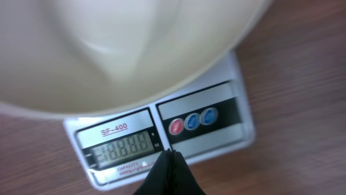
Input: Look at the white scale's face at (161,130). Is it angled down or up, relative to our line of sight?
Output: Down.
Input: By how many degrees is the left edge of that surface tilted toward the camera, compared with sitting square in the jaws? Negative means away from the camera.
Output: 2
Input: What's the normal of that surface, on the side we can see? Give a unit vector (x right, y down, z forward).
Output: x=0.03, y=0.15, z=-0.99
